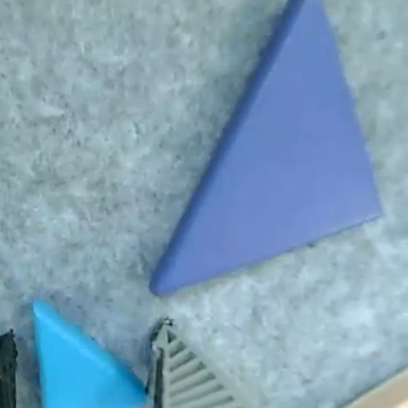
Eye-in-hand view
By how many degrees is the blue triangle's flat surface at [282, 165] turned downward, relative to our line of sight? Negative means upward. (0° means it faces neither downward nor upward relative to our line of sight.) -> 7
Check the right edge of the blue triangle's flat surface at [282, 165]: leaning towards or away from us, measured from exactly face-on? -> away from us
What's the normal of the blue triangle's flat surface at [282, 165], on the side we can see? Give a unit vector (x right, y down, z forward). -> (0.25, 0.17, -0.95)
